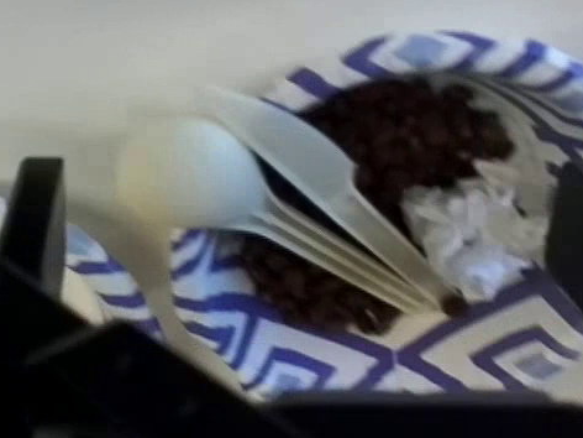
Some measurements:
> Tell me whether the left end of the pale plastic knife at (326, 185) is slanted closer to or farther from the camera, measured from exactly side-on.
closer
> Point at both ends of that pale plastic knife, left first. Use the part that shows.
(215, 78) and (446, 300)
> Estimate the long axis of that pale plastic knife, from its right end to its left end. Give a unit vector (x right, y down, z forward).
(-0.55, -0.49, -0.67)
